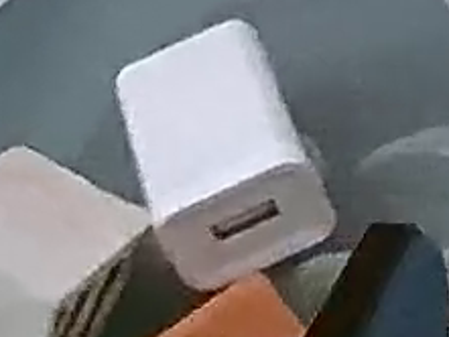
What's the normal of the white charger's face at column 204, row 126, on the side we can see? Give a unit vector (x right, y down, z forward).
x=-0.38, y=-0.63, z=-0.68
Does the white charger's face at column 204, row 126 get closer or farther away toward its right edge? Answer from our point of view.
closer
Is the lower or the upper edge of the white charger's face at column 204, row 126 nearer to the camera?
lower
